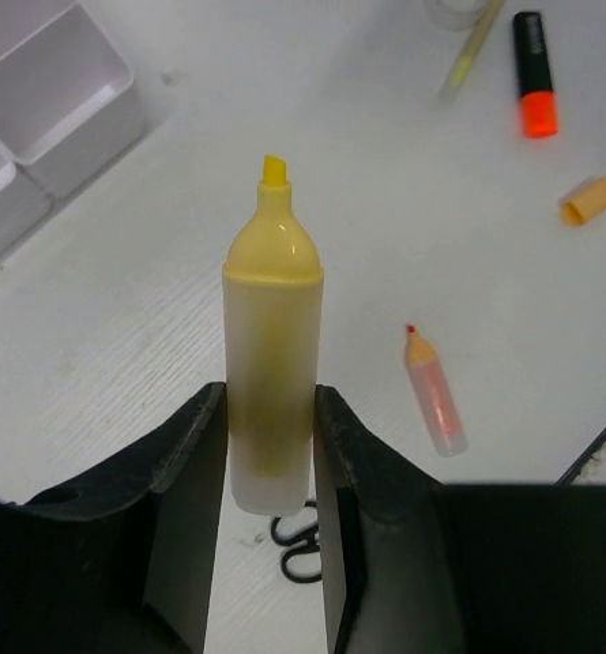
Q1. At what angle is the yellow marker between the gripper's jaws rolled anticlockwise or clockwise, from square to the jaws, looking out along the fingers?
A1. 2° clockwise.

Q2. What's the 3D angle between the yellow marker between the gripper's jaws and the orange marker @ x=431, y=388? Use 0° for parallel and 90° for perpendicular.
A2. 38°.

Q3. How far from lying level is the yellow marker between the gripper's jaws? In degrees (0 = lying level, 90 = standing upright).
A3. 34°.

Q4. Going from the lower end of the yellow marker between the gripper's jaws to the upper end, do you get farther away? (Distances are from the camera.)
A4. No.

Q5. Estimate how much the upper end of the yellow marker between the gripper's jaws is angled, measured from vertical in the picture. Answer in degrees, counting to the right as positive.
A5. 1

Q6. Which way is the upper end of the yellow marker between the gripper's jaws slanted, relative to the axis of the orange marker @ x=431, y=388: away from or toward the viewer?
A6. Toward the viewer.

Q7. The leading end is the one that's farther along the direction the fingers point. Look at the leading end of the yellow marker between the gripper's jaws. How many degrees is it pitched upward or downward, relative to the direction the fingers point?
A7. 70° upward.

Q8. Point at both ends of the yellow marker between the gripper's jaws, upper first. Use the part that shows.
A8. x=276, y=157 and x=267, y=515

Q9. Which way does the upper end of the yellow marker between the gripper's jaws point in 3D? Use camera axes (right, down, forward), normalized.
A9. (0.05, -0.87, -0.49)

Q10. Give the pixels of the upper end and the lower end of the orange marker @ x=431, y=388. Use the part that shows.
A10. x=408, y=325 and x=455, y=454

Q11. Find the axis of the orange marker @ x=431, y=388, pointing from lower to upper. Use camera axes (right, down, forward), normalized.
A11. (-0.34, -0.94, 0.02)

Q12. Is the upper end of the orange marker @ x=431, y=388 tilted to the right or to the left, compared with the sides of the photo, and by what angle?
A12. 20° to the left.

